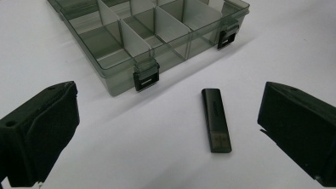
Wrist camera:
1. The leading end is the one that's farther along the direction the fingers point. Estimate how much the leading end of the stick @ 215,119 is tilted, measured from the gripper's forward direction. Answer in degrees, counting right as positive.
1
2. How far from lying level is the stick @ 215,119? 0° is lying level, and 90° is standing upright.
3 degrees
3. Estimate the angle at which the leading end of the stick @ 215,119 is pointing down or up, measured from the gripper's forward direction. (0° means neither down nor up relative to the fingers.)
36 degrees up
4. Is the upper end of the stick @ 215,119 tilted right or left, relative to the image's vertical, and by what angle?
11 degrees left
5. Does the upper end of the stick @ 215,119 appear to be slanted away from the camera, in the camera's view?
yes
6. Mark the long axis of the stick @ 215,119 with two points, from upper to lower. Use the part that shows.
209,88 and 221,153
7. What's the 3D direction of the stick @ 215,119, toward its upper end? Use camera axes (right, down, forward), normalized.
(-0.02, -0.83, 0.55)
